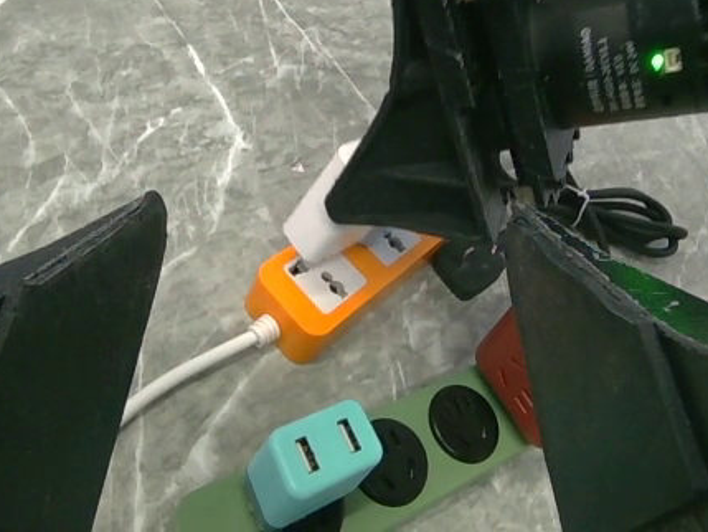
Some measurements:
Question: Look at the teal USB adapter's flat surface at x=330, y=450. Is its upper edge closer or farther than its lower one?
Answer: Farther

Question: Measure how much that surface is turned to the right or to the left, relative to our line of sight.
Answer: 17° right

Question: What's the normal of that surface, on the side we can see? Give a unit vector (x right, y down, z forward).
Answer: x=0.31, y=-0.55, z=-0.78

